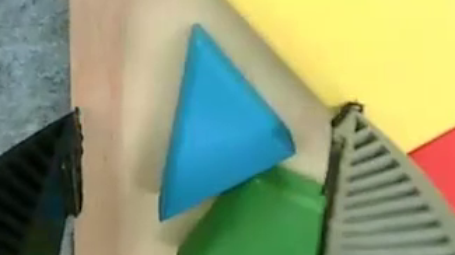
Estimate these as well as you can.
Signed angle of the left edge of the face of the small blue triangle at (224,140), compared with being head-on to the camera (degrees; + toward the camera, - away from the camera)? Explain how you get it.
Normal (right, down, forward): (0.08, 0.56, -0.82)
Result: 6
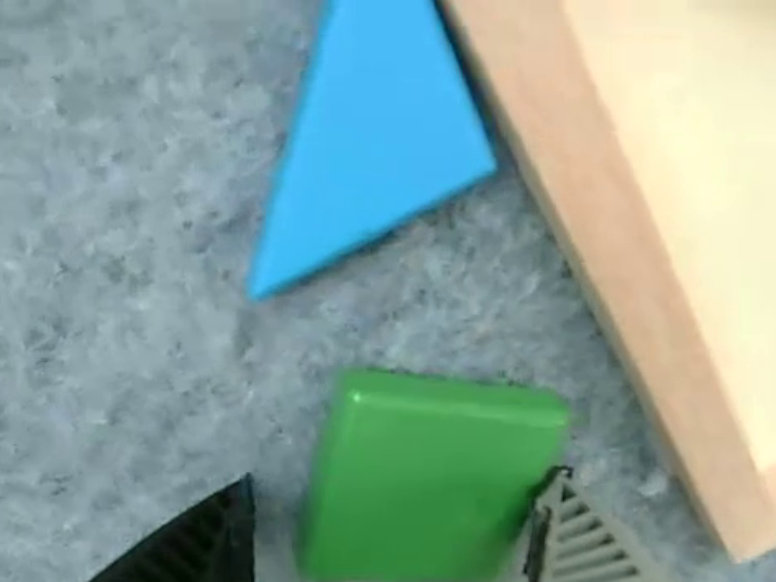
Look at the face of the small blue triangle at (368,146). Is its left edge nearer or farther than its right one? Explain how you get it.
Normal (right, down, forward): (0.17, 0.34, -0.92)
Result: nearer
